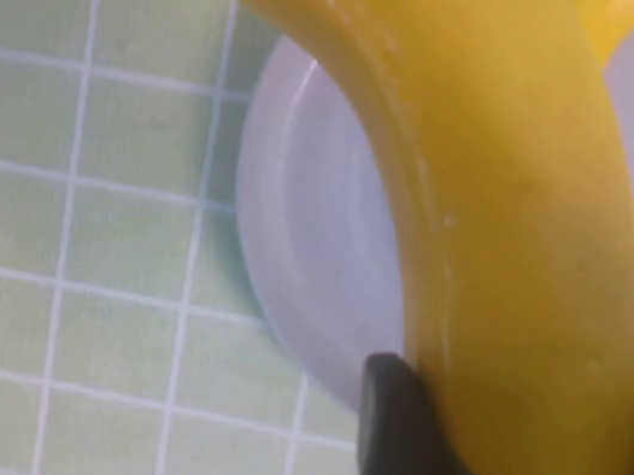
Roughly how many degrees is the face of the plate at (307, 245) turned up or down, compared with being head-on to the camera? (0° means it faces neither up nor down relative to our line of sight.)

down by 1°

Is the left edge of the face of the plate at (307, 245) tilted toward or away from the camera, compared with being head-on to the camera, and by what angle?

toward by 24°

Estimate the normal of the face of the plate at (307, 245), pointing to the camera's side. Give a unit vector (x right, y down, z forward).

[0.42, 0.01, -0.91]

